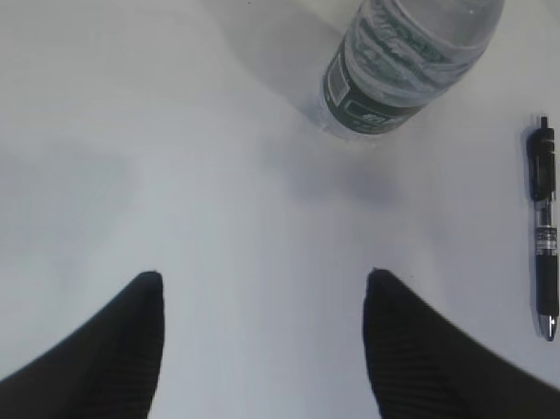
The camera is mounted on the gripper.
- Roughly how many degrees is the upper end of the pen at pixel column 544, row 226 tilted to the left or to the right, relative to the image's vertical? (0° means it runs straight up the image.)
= 2 degrees left
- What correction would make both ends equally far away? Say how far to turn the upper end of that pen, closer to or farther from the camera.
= turn it 4 degrees closer to the camera
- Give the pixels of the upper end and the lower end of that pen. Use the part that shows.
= column 540, row 116 and column 549, row 340
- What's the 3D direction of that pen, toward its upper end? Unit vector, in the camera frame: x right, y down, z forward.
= [0.04, -1.00, 0.08]
